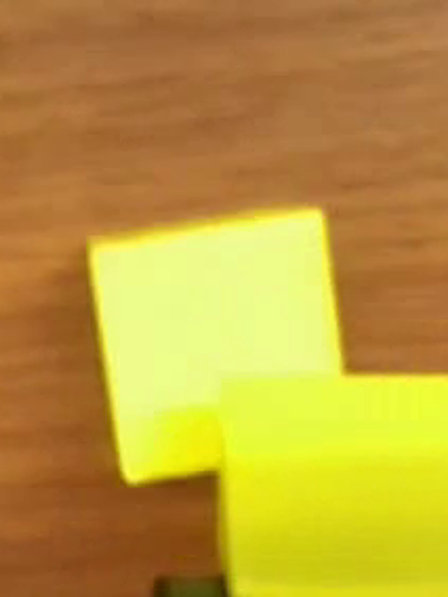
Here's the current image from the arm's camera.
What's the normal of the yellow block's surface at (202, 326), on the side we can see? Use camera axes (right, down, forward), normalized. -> x=0.02, y=0.01, z=-1.00
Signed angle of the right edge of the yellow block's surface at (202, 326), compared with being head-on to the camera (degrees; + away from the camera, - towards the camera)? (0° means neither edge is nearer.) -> 0
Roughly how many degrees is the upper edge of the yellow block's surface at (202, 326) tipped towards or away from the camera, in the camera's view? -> Towards by 2 deg
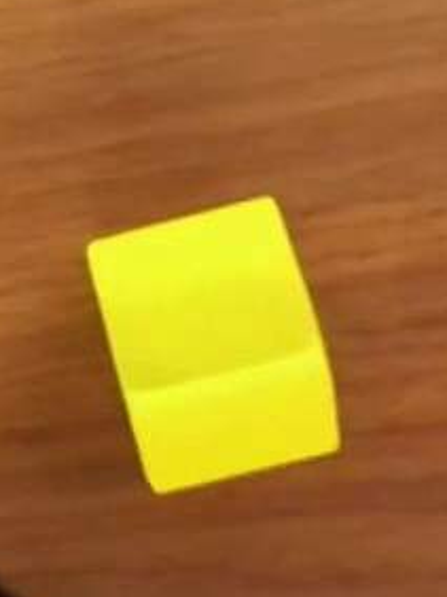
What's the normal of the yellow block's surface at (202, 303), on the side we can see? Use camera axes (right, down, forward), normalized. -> x=-0.12, y=-0.34, z=-0.93
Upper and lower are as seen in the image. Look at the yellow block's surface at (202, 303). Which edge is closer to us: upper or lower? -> Lower
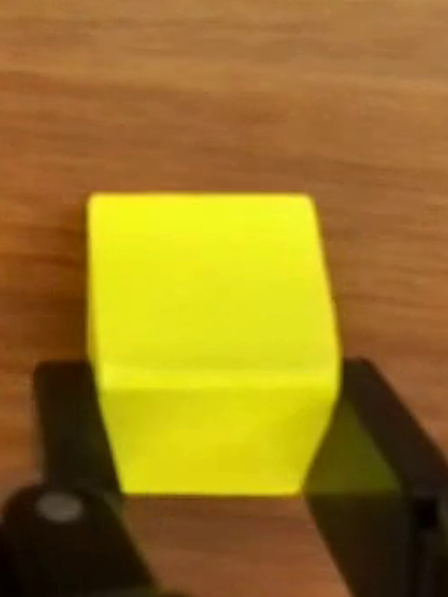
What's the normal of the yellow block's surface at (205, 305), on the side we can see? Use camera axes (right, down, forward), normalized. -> x=0.10, y=-0.62, z=-0.78
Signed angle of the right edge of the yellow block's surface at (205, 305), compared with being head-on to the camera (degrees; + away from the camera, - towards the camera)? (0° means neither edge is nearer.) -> 7
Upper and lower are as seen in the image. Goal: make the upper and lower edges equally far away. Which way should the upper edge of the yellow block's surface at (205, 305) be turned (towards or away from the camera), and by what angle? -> Turn it towards the camera by 38 deg
